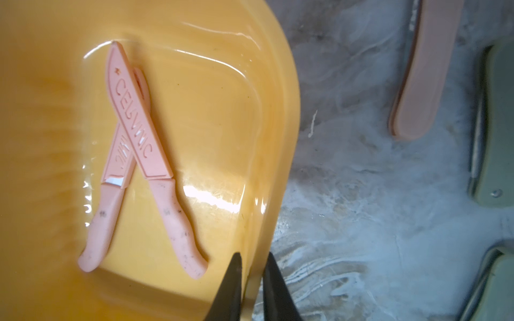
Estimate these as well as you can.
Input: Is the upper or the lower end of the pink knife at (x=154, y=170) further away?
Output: the lower end
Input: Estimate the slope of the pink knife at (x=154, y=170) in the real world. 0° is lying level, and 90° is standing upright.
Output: 1 deg
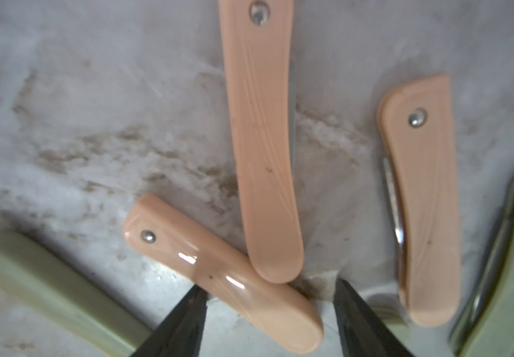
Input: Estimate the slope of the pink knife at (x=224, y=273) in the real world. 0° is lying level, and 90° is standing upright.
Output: 5 deg
